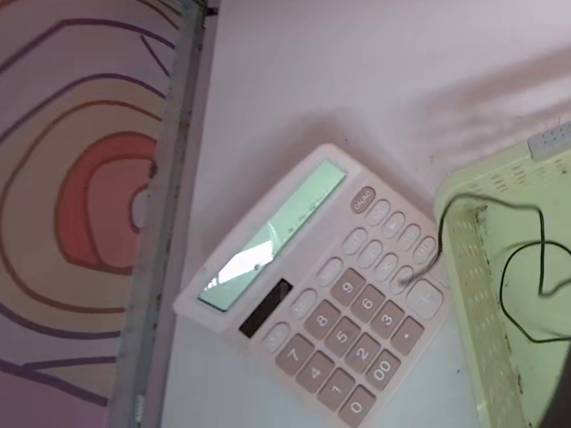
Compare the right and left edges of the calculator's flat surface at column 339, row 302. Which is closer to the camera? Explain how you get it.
Normal (right, down, forward): x=-0.39, y=-0.01, z=-0.92
Result: Right

